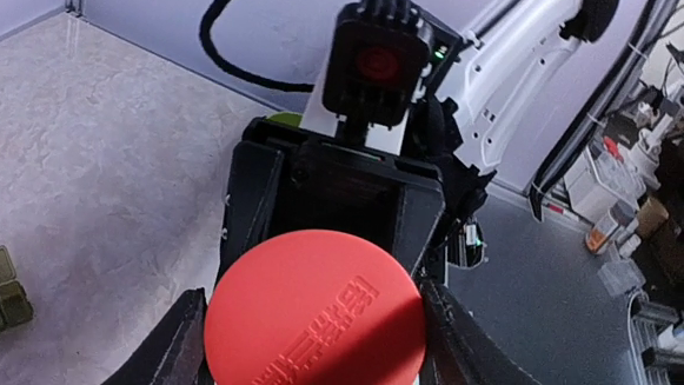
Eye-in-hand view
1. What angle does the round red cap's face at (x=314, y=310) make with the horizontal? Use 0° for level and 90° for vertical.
32°
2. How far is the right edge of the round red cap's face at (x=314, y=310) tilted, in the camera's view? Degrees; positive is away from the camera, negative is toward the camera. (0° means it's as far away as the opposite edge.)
5
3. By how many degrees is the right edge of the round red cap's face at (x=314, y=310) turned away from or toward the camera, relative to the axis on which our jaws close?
5° away
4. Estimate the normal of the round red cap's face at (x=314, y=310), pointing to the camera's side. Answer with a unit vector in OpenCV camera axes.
(0.14, -0.27, -0.95)
